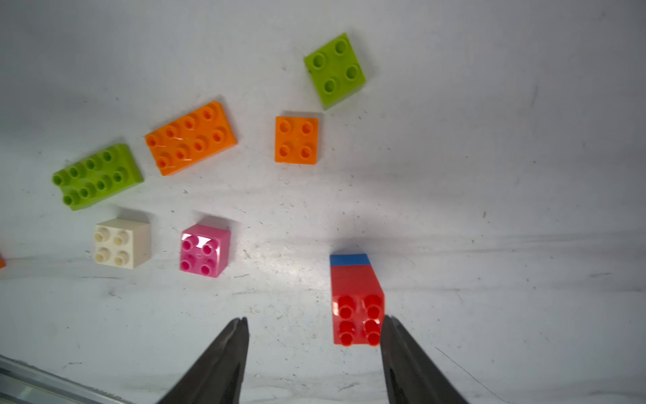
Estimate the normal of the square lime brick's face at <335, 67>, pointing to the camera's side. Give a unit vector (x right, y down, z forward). [-0.02, 0.20, -0.98]
